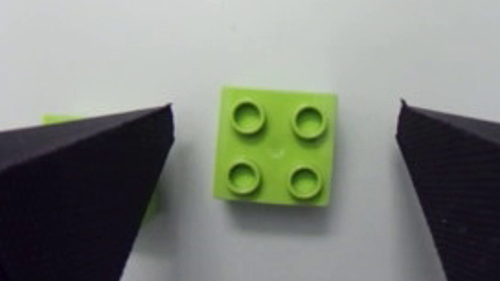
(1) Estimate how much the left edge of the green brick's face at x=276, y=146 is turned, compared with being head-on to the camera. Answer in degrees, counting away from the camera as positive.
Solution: 0
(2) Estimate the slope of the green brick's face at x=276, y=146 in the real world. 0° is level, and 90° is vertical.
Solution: 1°
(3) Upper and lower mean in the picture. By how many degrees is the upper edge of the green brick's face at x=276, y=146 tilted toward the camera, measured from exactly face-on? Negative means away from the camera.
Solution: 4
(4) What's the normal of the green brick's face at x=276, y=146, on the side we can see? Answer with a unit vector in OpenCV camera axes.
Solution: x=-0.06, y=0.06, z=-1.00
